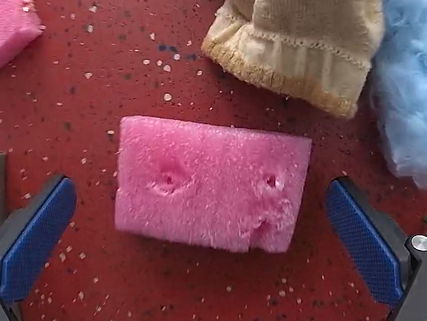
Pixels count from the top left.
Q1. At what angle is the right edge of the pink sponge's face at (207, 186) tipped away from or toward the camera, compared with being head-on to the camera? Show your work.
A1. Normal (right, down, forward): x=-0.08, y=0.21, z=-0.98
Result: 6° toward the camera.

